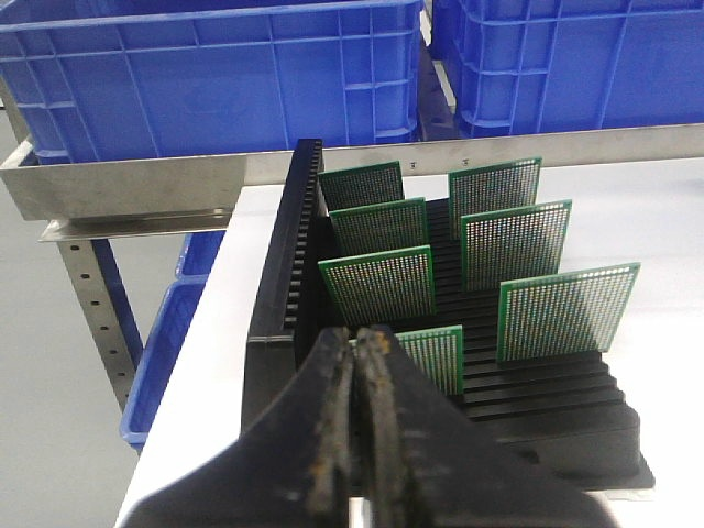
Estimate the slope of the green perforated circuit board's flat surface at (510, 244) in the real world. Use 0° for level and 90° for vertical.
73°
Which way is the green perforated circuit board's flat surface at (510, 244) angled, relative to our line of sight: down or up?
down
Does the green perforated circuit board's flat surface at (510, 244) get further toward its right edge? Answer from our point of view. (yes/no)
yes
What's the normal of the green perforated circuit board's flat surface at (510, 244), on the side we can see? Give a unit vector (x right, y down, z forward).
(0.13, 0.76, -0.64)
